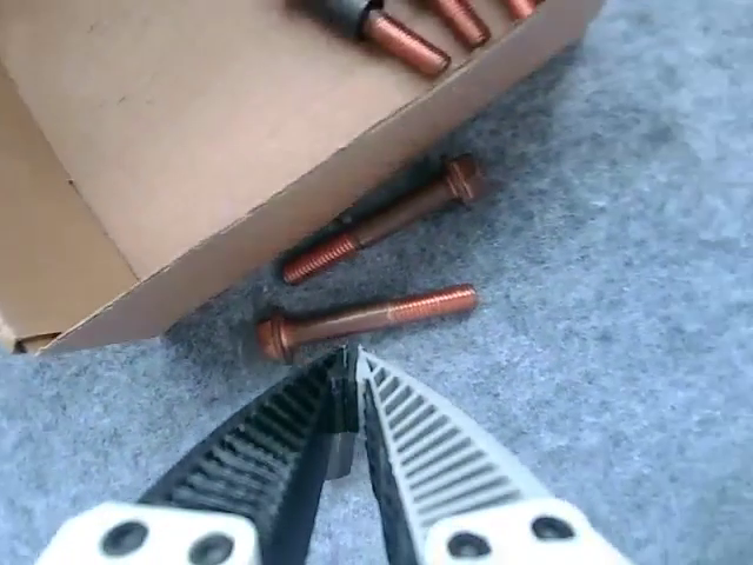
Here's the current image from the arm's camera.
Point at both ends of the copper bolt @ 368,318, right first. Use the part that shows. 476,295 and 258,342
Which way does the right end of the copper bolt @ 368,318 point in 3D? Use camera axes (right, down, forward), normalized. (0.97, -0.22, -0.13)
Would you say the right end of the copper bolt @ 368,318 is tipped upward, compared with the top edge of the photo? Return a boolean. True
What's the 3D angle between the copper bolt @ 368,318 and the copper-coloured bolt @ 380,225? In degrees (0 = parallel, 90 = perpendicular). 15°
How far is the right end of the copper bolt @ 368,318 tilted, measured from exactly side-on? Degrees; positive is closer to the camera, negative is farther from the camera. 10
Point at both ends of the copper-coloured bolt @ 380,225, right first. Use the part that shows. 481,170 and 283,278
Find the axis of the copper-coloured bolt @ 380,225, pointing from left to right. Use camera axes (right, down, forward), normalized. (0.87, -0.45, -0.20)
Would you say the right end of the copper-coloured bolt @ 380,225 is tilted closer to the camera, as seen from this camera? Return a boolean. True
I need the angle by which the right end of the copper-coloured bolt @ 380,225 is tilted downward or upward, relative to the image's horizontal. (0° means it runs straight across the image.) 29° up
